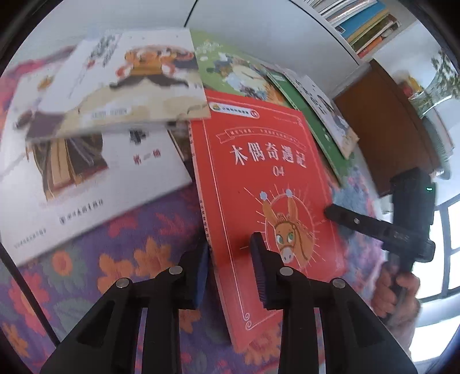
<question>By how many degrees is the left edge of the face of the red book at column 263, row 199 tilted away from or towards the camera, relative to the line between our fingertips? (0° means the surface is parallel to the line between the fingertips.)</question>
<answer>26° towards</answer>
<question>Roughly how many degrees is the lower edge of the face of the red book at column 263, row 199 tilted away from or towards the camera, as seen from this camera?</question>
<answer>18° towards</answer>
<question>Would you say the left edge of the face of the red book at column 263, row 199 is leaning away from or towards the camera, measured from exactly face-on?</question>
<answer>towards</answer>
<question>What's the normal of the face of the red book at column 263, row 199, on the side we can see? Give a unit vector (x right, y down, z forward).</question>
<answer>[0.47, -0.30, -0.83]</answer>
